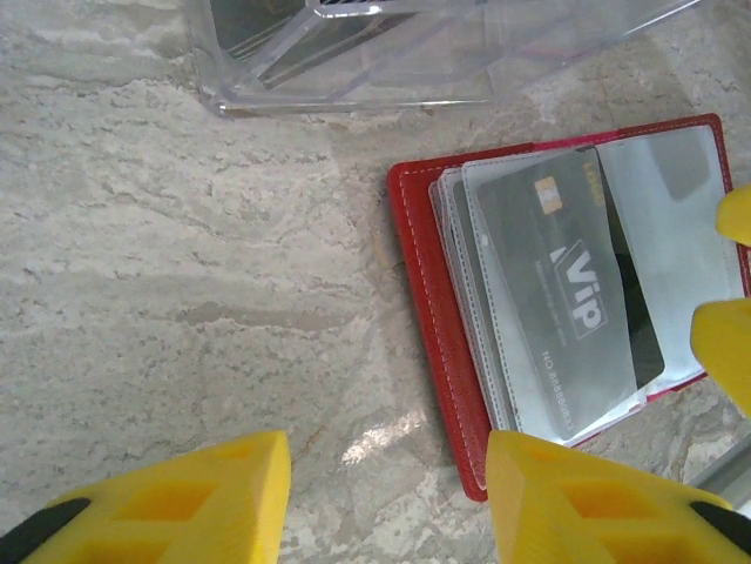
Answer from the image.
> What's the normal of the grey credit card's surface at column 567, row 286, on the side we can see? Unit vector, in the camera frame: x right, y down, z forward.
[0.37, -0.05, -0.93]
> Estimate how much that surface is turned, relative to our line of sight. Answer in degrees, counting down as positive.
-3
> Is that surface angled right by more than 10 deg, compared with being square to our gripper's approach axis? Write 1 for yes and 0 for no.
1
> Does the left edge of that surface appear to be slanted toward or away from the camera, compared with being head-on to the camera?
toward
